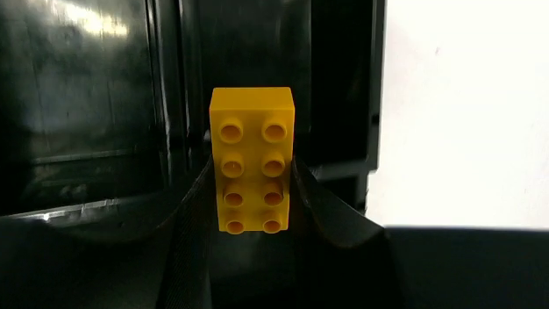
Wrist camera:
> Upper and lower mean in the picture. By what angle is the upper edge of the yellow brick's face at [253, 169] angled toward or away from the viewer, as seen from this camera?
36° toward the viewer.
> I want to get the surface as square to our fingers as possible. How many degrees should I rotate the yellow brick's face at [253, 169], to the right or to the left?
Turn it 1° to the left.
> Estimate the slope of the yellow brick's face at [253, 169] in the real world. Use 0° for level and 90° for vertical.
24°.
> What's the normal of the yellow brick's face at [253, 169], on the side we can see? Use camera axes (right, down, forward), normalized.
(0.03, 0.55, -0.84)
